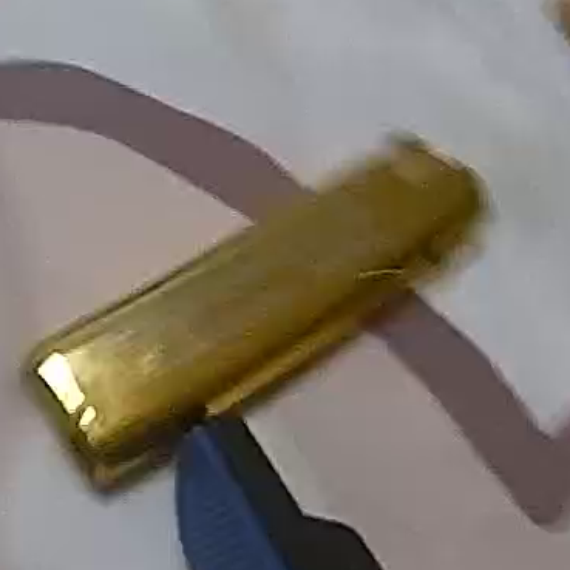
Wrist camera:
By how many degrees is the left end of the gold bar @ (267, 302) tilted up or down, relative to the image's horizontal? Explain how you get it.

Ends: left (53, 428); right (472, 165)
Result: 32° down

